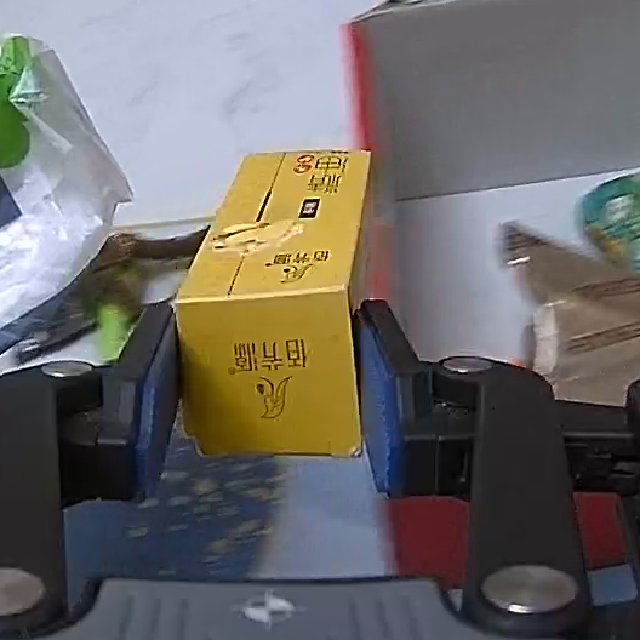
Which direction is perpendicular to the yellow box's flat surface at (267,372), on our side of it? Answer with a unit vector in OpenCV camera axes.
[-0.10, 0.38, -0.92]
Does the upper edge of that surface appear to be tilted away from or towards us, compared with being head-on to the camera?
Towards
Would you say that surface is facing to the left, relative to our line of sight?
Yes
